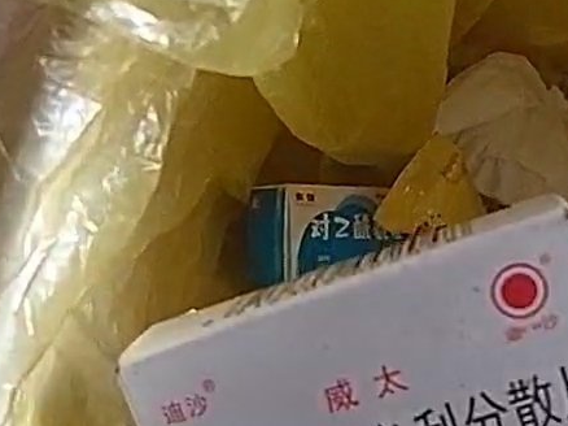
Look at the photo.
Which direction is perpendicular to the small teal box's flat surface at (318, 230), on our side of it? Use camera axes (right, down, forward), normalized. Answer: x=0.29, y=-0.09, z=-0.95
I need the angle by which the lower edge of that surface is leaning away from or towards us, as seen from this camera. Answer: towards by 4°
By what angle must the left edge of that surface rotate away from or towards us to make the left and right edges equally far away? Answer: turn it away from us by 20°
